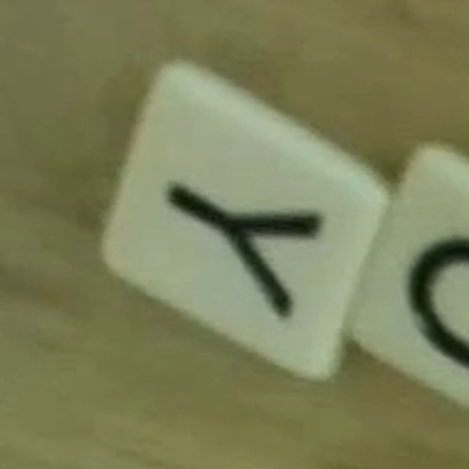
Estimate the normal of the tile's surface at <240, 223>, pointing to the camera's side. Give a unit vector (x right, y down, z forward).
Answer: x=-0.49, y=0.17, z=-0.86
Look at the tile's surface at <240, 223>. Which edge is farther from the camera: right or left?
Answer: the left edge
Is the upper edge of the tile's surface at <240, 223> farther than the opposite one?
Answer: no
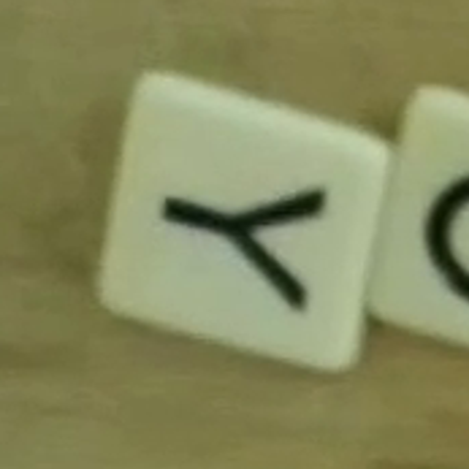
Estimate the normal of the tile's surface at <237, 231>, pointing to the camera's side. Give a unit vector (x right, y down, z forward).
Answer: x=-0.36, y=0.18, z=-0.91
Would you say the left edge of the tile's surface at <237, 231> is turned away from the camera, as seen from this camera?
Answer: yes
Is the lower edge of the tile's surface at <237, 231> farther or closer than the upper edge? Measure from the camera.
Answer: farther
